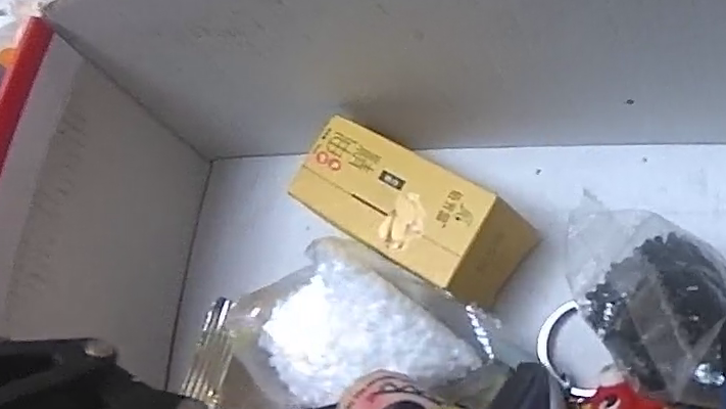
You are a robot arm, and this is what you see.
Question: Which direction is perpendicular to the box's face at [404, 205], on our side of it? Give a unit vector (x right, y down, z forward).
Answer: x=-0.51, y=-0.33, z=-0.79

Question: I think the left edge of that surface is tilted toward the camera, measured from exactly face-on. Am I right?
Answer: no

